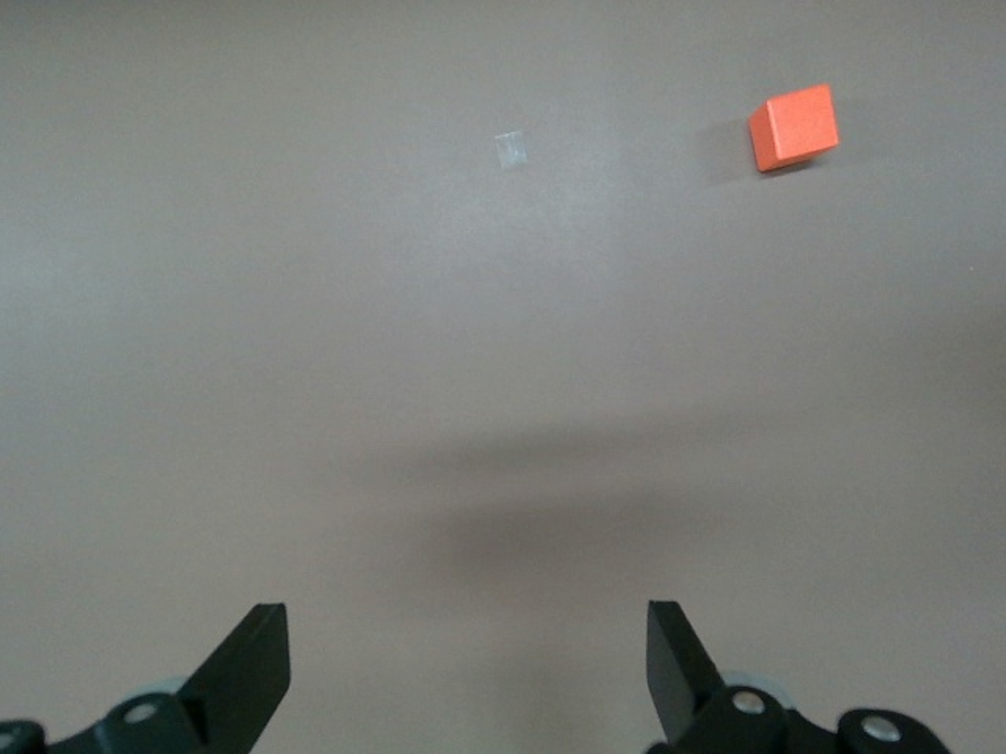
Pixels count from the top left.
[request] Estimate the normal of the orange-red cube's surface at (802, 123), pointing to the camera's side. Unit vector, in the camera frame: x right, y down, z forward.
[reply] (-0.16, 0.24, -0.96)
